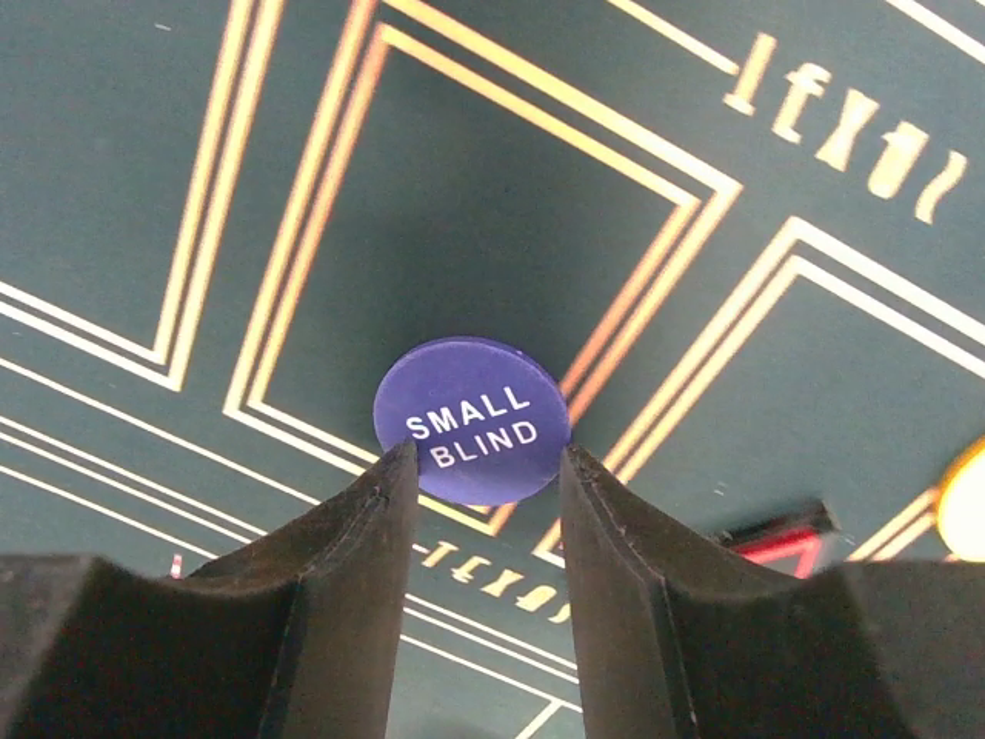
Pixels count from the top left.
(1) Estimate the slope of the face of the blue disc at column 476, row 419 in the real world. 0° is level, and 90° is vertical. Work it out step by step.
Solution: Normal (right, down, forward): [-0.13, 0.46, -0.88]
Up: [-0.11, 0.48, -0.87]
Result: 2°.
